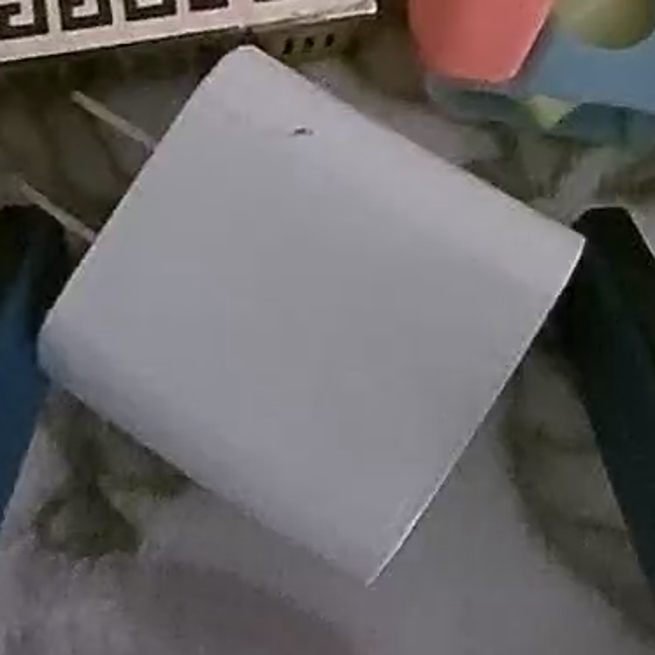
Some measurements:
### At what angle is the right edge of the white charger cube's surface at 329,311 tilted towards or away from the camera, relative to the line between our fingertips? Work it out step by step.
Normal (right, down, forward): x=-0.08, y=-0.02, z=-1.00
Line between the fingertips: x=1.00, y=0.00, z=0.03
Result: towards by 6 degrees

